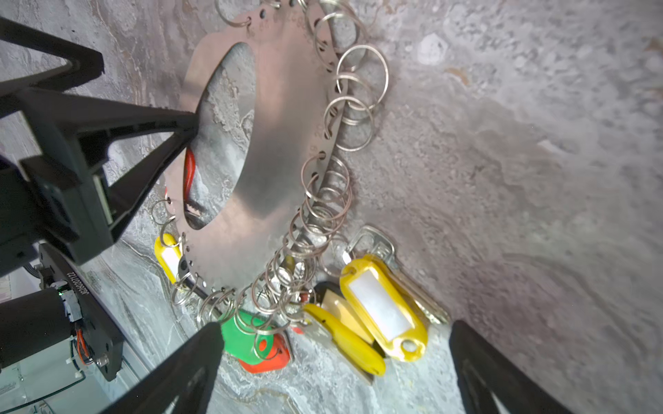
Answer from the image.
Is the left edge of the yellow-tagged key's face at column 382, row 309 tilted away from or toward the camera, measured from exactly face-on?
Away from the camera
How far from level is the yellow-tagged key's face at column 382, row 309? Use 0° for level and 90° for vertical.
8 deg
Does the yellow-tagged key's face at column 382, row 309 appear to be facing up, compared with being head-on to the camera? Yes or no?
No
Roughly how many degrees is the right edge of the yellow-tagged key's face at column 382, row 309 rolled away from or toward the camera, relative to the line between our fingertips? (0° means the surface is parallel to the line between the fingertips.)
Toward the camera by 21 deg
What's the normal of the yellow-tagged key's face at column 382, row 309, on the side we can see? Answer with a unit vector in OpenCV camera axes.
(-0.36, 0.09, -0.93)
